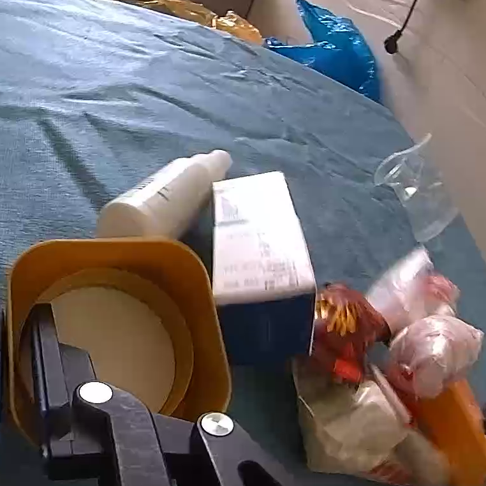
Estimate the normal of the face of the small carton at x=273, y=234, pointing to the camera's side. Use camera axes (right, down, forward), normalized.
[-0.06, -0.80, -0.60]

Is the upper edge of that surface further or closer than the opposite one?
further

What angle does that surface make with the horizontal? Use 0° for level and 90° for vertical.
35°

